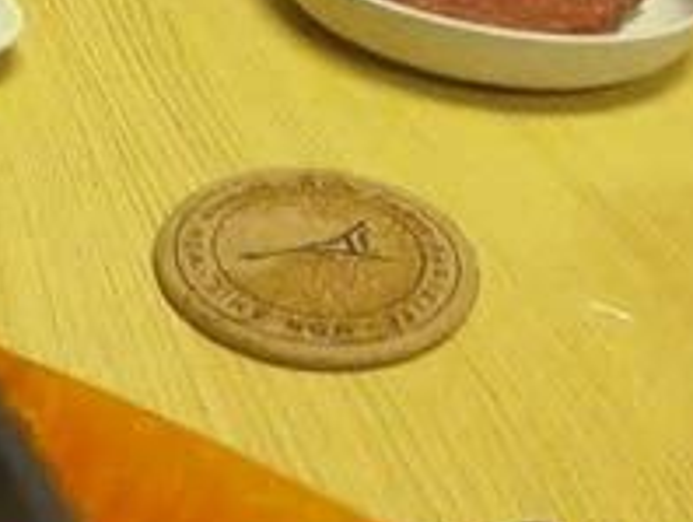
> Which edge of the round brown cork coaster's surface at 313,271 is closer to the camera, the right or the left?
The left edge.
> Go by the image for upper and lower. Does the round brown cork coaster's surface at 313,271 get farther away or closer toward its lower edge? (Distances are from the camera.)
Closer.
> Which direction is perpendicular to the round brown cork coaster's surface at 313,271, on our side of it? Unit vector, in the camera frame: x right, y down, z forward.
[0.19, -0.77, -0.60]
